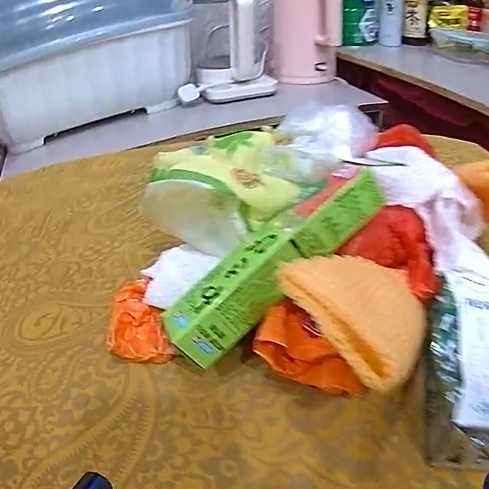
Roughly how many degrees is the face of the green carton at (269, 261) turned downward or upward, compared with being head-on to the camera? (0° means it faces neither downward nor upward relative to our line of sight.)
Downward by 20 deg.
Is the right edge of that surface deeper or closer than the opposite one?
Deeper.
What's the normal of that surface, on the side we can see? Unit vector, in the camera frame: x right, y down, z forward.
(0.35, 0.28, -0.90)
